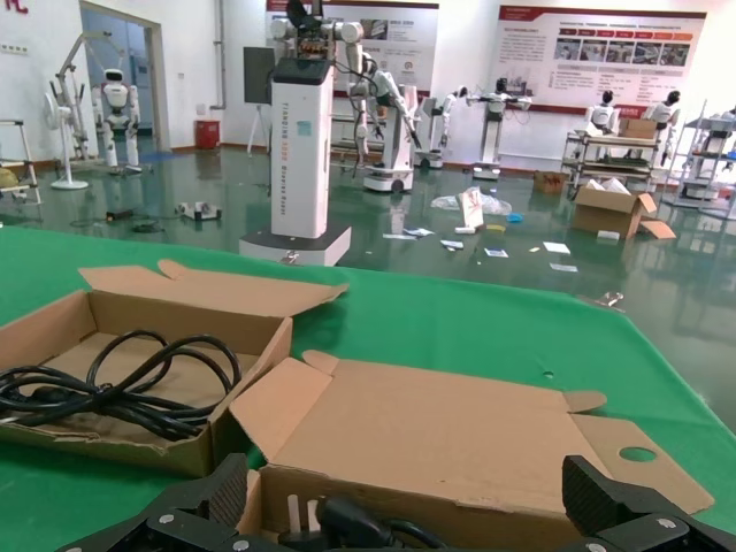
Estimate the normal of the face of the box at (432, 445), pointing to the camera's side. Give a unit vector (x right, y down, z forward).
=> (0.12, -0.98, -0.14)
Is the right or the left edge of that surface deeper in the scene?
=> The right edge
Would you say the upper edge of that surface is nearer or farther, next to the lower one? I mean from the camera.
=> Farther
